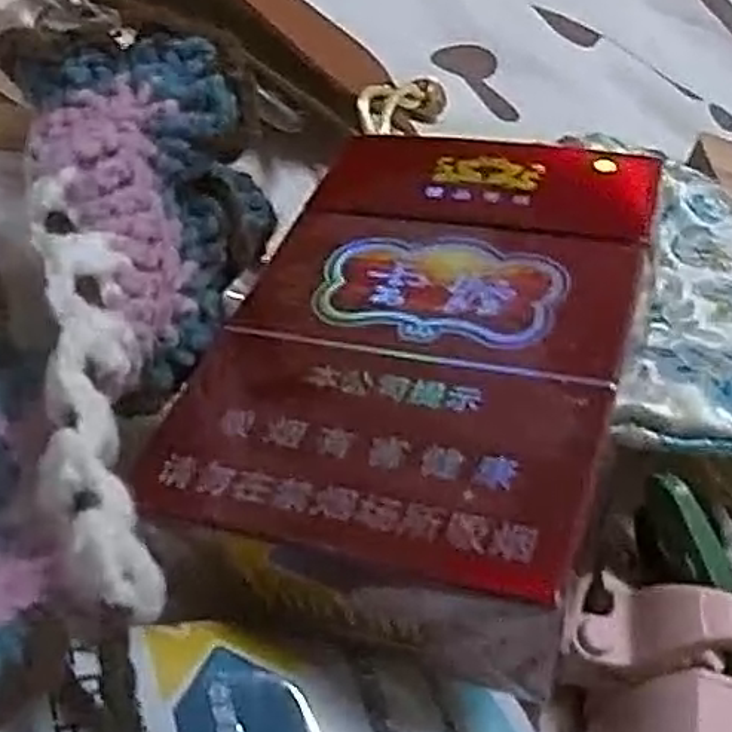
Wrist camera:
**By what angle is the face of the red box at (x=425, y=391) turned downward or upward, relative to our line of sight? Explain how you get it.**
Normal (right, down, forward): (-0.15, -0.69, -0.71)
Result: 42° upward.

